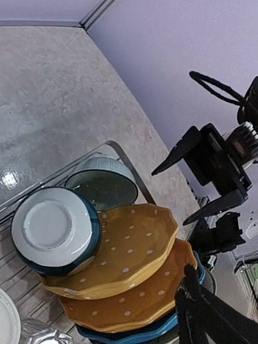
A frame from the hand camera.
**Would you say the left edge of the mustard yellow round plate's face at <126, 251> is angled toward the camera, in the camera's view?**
no

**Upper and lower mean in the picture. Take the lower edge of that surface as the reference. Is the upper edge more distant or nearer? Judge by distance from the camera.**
more distant

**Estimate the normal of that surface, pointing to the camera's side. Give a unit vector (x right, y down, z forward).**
x=-0.33, y=-0.90, z=-0.29

